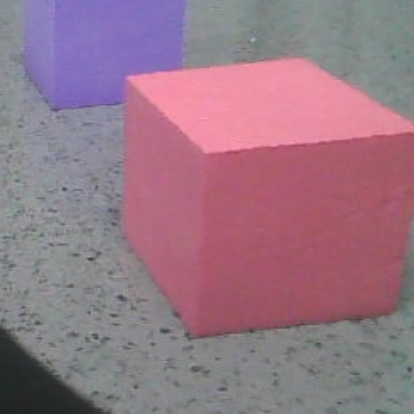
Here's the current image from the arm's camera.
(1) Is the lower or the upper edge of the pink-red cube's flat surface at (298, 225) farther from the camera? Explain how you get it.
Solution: Normal (right, down, forward): x=0.39, y=0.47, z=-0.79
Result: the lower edge
